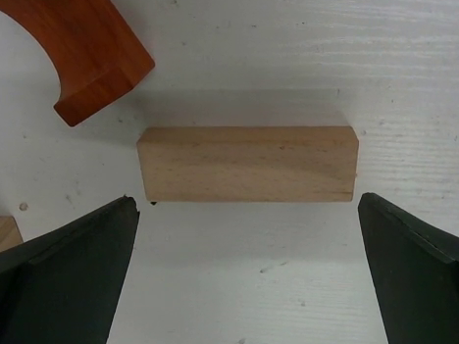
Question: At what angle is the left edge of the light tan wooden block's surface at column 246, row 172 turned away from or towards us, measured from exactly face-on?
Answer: away from us by 4°

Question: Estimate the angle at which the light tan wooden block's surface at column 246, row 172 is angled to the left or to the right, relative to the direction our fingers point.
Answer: to the left by 1°

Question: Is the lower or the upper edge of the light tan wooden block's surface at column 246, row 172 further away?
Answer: the lower edge

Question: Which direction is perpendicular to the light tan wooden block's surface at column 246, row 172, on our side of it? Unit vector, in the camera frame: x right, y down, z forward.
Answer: (-0.09, 0.50, -0.86)

